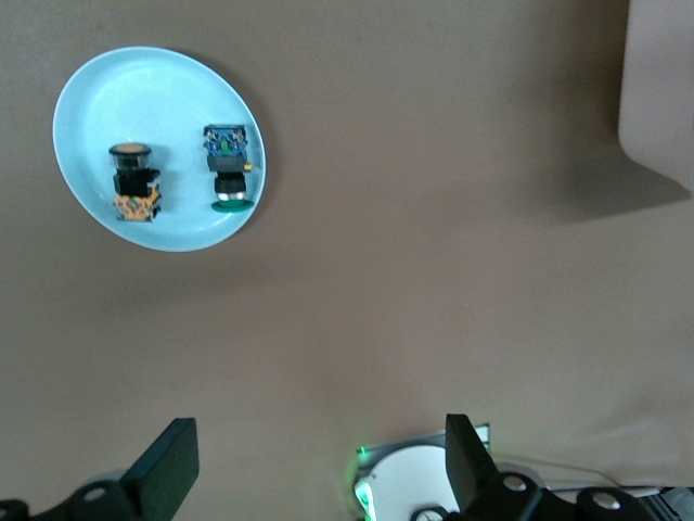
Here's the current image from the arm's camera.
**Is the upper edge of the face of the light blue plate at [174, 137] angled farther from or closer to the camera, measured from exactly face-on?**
Closer.

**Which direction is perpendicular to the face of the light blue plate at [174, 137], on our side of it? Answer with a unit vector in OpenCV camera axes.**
(0.07, 0.44, -0.89)

